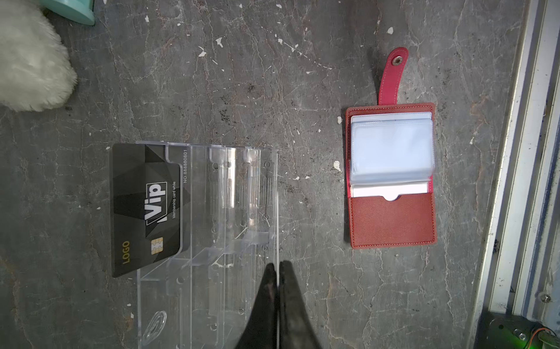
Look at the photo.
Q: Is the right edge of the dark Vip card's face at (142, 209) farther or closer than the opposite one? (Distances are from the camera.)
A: Farther.
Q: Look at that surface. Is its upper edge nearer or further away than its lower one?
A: Nearer.
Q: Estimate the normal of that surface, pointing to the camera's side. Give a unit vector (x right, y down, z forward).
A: (0.79, 0.09, -0.60)
